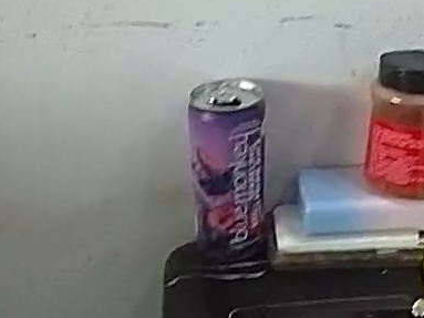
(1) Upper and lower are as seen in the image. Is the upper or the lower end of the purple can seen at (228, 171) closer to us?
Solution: upper
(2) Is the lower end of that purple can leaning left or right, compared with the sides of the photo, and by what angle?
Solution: right by 1 degree
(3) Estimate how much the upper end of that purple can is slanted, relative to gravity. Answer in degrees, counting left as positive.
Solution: -1
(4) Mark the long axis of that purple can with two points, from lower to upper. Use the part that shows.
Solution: (230, 264) and (227, 79)
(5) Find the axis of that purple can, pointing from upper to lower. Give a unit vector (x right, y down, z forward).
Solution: (0.04, 0.88, 0.47)
